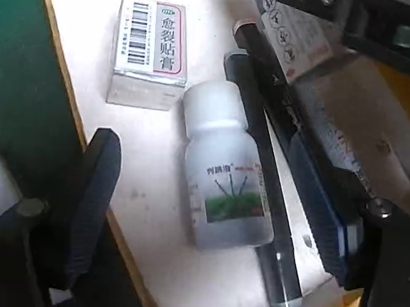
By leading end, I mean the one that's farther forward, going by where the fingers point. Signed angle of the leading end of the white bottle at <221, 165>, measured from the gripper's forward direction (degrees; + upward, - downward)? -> 32
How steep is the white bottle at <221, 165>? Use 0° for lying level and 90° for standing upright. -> 4°
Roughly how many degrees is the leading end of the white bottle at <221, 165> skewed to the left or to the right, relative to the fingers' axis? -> To the left by 7°
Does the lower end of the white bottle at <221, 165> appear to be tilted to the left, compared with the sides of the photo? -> No
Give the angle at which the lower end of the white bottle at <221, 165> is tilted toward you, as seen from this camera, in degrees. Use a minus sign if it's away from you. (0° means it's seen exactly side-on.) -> 23
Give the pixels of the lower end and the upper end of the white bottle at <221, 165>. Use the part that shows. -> <233, 249> and <209, 81>
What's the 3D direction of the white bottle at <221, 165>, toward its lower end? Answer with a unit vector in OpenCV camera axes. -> (0.11, 0.91, -0.41)
